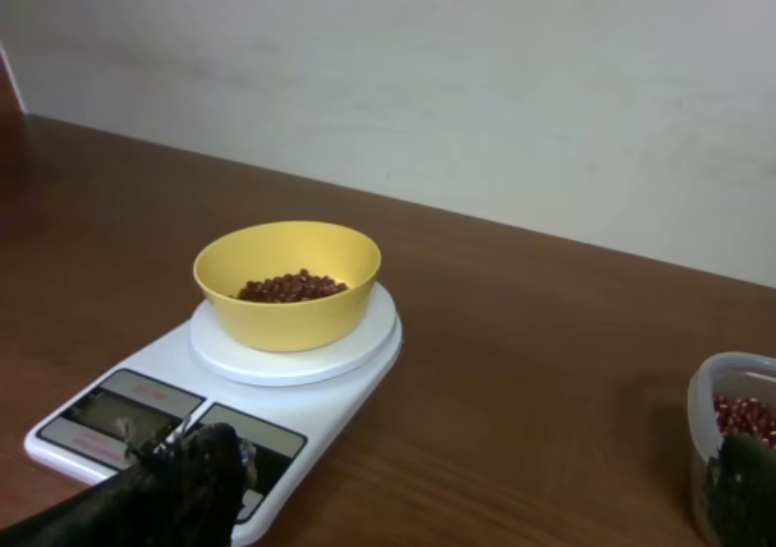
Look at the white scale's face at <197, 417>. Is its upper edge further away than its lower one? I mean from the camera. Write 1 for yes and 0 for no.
1
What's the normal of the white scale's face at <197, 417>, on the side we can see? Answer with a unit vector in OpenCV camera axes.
[-0.04, -0.81, -0.58]
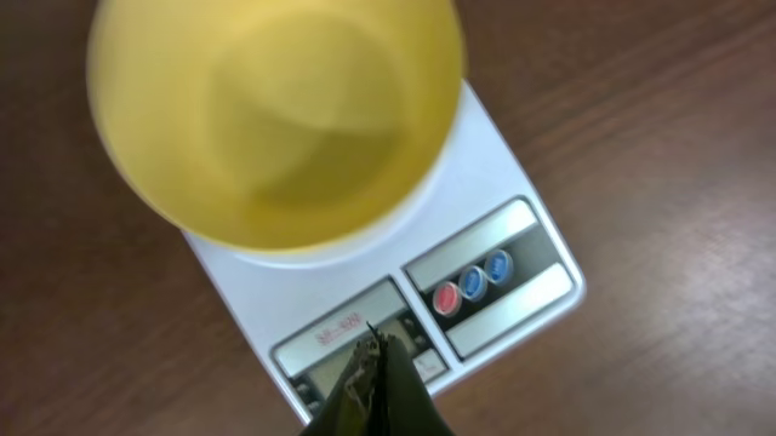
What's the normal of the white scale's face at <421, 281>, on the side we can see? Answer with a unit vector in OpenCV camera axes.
[0.05, 0.05, -1.00]
